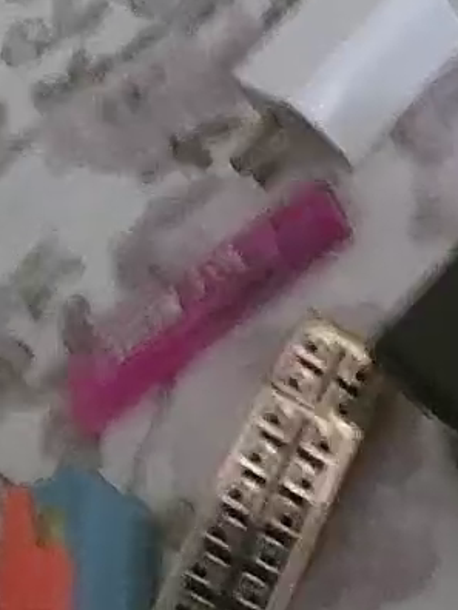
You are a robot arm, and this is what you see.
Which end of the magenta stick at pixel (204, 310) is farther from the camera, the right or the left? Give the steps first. Ends: left (73, 427); right (343, 201)
Axis, right to left (right, down, forward): (-0.75, 0.58, 0.30)
Result: left
